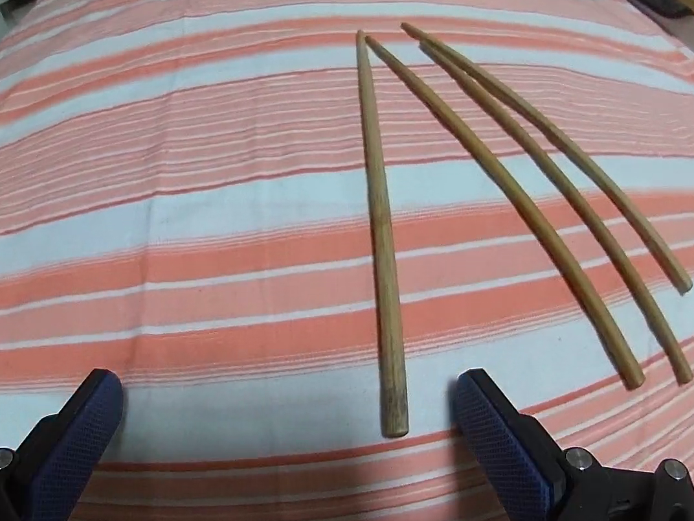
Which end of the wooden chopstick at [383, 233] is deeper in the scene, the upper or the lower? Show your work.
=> Ends: upper [356, 31]; lower [391, 437]
Axis, lower to upper (right, down, forward): x=-0.01, y=-0.85, z=0.53
Result: the upper end
